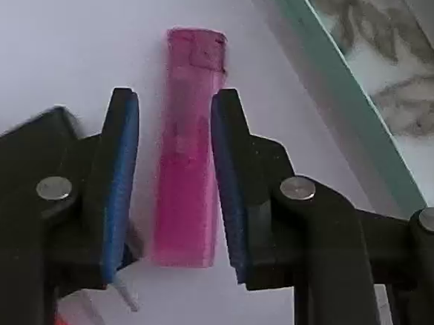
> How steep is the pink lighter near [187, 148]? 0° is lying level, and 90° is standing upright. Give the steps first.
Ends: lower [181, 266]; upper [193, 29]
Axis, upper to lower (right, down, forward): [-0.03, 1.00, -0.08]
Up: [0.10, -0.08, -0.99]
Result: 1 deg
